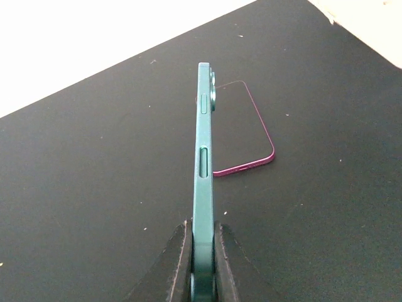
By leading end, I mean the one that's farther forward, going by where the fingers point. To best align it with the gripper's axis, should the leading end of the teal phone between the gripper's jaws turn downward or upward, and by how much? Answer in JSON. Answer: {"turn": "down", "degrees": 22}
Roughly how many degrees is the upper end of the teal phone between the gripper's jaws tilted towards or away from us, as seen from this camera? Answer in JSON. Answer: {"direction": "away", "degrees": 47}
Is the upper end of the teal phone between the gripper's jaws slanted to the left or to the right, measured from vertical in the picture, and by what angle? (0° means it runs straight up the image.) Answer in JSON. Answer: {"direction": "right", "degrees": 1}
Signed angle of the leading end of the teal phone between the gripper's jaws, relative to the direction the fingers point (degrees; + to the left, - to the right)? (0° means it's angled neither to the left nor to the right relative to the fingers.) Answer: -1
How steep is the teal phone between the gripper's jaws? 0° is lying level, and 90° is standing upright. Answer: 1°
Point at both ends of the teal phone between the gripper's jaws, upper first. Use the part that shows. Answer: (206, 63) and (200, 300)
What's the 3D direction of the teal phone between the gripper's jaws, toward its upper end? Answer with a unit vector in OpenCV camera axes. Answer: x=0.02, y=-0.73, z=0.68
